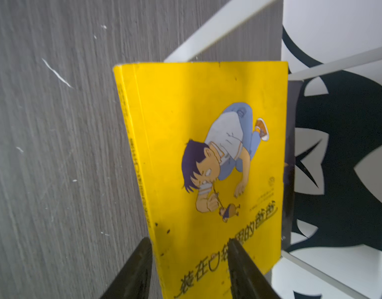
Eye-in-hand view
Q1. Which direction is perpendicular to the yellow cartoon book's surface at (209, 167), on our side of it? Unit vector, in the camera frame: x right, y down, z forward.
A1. x=0.50, y=0.14, z=-0.86

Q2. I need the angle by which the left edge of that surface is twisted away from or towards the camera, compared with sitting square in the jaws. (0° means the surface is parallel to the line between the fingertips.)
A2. towards by 30 degrees

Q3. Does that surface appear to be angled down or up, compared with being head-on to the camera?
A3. down

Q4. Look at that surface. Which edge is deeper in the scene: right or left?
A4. right

